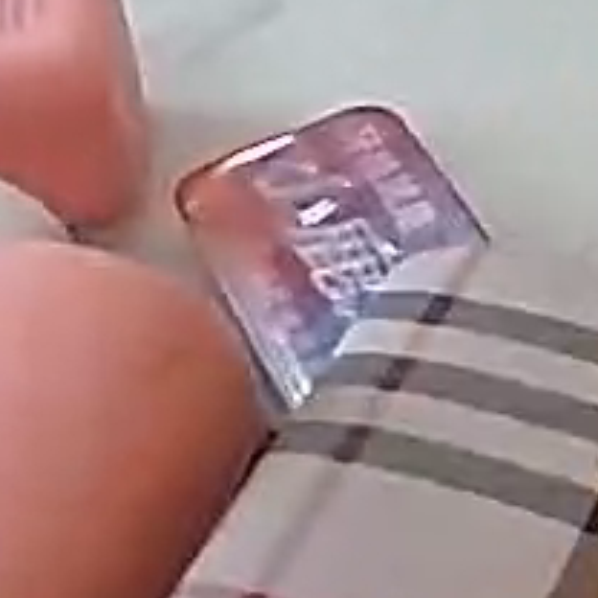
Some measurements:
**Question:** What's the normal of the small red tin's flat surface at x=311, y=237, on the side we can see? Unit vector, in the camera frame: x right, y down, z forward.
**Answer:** [-0.17, -0.68, -0.71]

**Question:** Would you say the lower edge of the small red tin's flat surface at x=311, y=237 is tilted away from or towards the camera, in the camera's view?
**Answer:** Towards.

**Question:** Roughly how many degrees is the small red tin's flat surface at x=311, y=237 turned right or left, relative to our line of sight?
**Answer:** Left by 13°.

